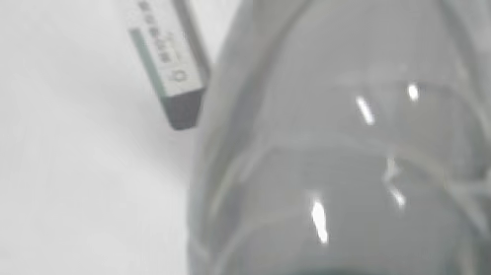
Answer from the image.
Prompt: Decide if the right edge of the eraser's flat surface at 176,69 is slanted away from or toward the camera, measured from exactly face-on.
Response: Toward

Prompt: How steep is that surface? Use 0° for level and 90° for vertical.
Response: 9 degrees

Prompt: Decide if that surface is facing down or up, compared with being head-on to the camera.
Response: Down

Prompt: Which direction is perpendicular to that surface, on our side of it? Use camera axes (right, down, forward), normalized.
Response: [-0.12, 0.30, -0.95]

